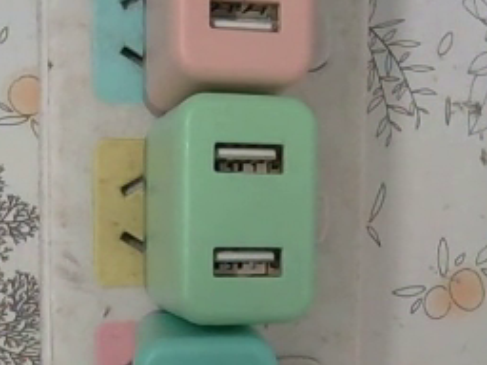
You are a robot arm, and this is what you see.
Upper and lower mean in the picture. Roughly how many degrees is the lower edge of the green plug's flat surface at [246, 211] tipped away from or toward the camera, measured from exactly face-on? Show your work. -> Normal (right, down, forward): x=0.21, y=-0.08, z=-0.98
Result: toward the camera by 3 degrees
